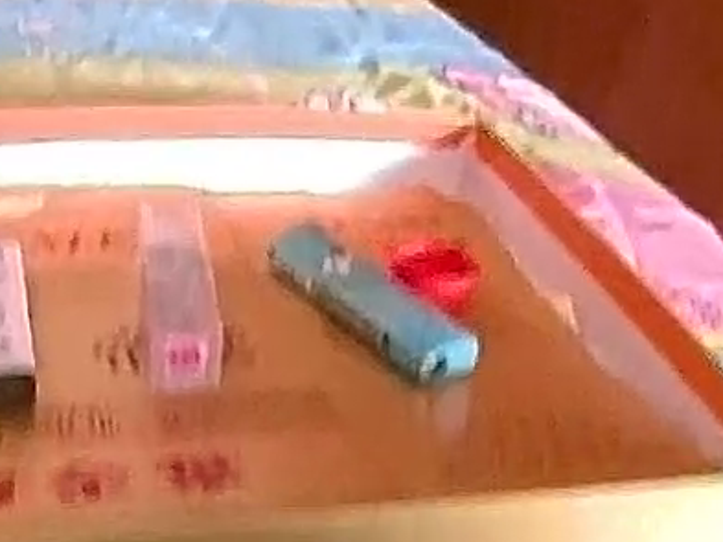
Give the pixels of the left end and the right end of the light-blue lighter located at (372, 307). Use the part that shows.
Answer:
(275, 236) and (468, 380)
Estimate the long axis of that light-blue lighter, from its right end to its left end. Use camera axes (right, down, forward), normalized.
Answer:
x=-0.64, y=-0.46, z=0.62
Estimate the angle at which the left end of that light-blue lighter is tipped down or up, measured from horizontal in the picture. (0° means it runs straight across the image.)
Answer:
Up by 37 deg.
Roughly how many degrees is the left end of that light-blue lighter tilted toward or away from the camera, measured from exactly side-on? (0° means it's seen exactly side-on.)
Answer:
Away from the camera by 37 deg.
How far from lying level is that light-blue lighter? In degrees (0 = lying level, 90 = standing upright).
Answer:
1 deg.
